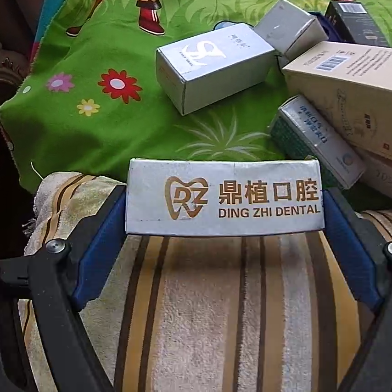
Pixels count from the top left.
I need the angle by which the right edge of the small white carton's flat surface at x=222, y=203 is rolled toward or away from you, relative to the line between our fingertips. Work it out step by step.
Normal (right, down, forward): x=-0.01, y=-0.14, z=-0.99
Line between the fingertips: x=1.00, y=0.02, z=-0.09
Result: Away by 4°.
